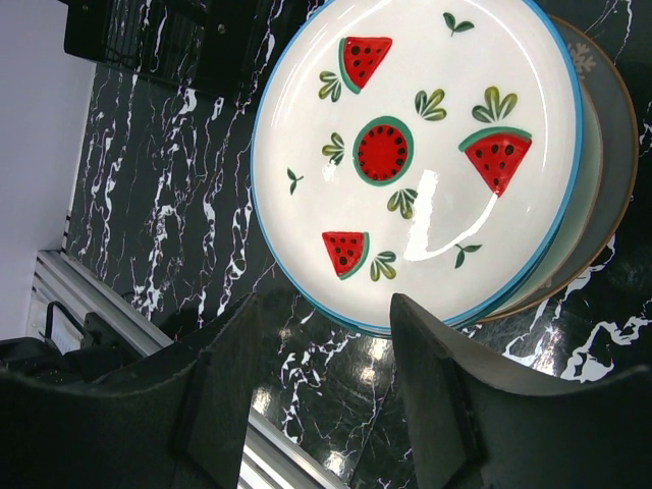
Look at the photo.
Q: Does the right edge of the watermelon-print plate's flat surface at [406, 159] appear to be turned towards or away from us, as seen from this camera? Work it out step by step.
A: Normal (right, down, forward): (-0.58, 0.07, -0.81)
Result: Towards
